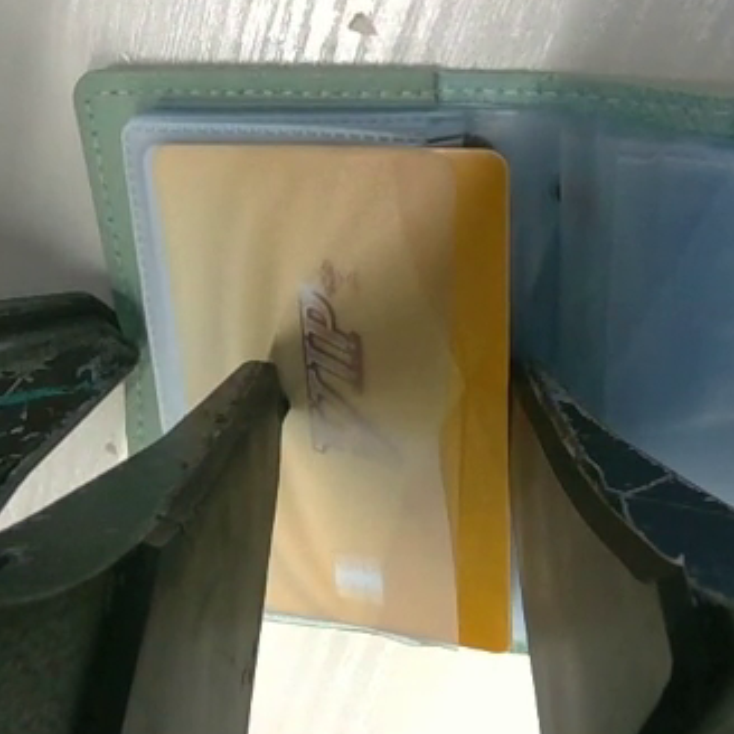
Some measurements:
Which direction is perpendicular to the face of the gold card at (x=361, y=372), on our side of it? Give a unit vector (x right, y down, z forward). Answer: [-0.33, 0.42, -0.84]
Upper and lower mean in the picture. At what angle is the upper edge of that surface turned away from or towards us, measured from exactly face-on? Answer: 27 degrees towards
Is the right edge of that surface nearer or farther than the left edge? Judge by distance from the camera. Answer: nearer
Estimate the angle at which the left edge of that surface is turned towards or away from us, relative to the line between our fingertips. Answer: 18 degrees away
